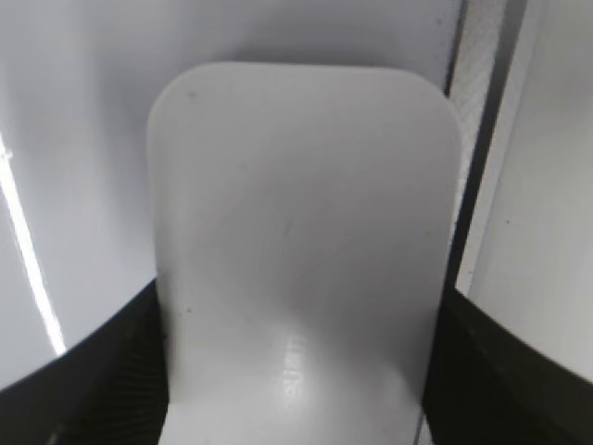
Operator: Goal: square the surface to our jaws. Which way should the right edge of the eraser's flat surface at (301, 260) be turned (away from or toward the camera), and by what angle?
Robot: Turn it away from the camera by 2°.
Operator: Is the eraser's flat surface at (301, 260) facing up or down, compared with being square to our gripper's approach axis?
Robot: Up.
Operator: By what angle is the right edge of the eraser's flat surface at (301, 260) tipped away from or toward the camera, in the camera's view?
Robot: 0°.
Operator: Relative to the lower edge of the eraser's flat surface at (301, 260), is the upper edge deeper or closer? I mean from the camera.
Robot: Closer.
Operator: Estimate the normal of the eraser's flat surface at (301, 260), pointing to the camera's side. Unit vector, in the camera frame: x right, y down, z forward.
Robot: x=0.00, y=0.29, z=-0.96
